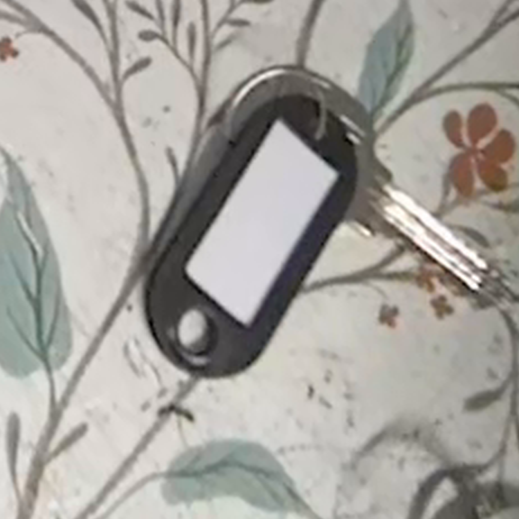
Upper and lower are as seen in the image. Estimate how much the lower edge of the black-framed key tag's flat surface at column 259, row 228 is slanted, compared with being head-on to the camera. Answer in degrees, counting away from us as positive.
-3
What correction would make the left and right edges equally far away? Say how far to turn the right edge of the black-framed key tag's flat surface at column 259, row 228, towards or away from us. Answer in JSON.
{"turn": "towards", "degrees": 29}
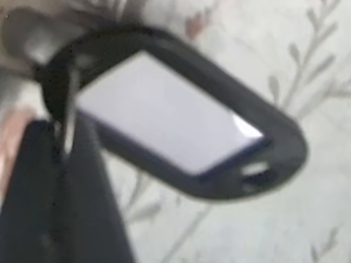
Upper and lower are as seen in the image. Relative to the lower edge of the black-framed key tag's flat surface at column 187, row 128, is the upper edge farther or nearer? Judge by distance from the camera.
Nearer
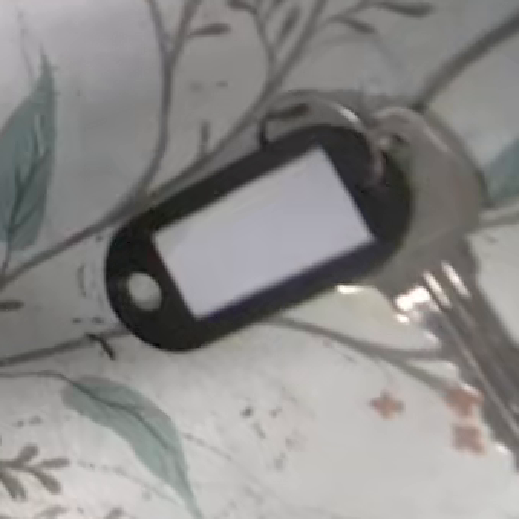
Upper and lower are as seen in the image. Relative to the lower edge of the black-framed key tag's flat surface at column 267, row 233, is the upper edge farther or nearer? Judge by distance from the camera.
Nearer
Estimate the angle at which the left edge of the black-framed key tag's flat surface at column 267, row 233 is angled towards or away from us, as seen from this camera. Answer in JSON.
{"direction": "away", "degrees": 15}
